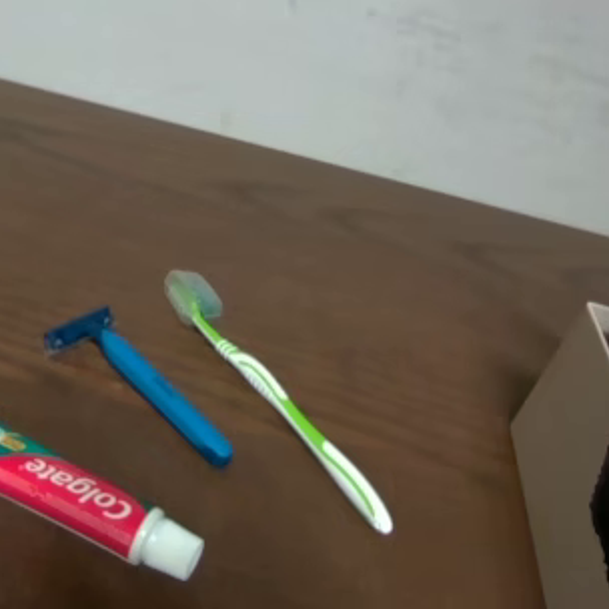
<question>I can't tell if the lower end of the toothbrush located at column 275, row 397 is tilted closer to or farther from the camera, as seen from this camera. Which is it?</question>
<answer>Closer to the camera</answer>
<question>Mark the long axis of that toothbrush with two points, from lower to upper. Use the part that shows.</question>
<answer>column 394, row 527 and column 165, row 276</answer>
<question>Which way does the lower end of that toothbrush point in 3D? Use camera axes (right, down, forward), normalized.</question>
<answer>x=0.63, y=0.59, z=-0.51</answer>
